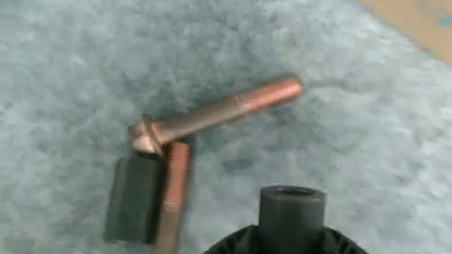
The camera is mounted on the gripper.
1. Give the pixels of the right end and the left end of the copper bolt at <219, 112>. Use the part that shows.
<301, 83> and <131, 143>
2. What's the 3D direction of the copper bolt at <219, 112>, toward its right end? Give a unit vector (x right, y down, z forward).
[0.93, -0.35, 0.10]
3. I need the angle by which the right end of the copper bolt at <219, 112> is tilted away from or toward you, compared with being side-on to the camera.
6 degrees away
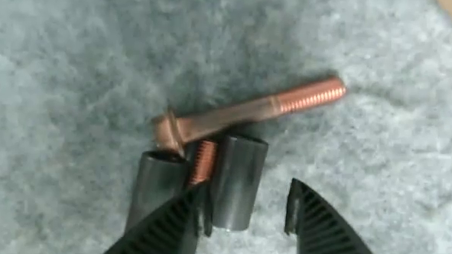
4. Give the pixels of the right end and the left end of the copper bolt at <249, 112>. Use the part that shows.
<345, 86> and <154, 137>
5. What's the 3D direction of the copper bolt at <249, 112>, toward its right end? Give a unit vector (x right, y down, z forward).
[0.96, -0.26, 0.08]
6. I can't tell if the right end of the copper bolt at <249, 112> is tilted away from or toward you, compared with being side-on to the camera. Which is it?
away
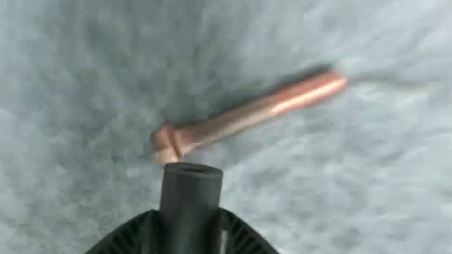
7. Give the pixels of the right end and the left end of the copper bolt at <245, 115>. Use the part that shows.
<345, 75> and <152, 153>
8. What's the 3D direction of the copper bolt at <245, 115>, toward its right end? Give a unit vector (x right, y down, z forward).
[0.92, -0.37, 0.11]
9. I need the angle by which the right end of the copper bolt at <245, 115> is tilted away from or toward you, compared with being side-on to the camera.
10 degrees away
